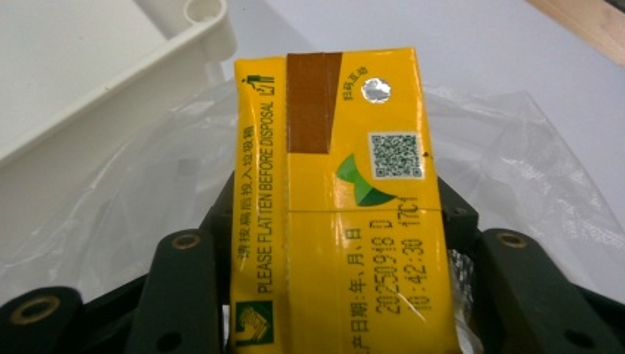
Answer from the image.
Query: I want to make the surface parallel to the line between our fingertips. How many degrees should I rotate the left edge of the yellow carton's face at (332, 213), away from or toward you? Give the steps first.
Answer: Normal (right, down, forward): (-0.06, -0.31, -0.95)
Line between the fingertips: (1.00, 0.01, 0.01)
Result: Turn it toward me by 4 degrees
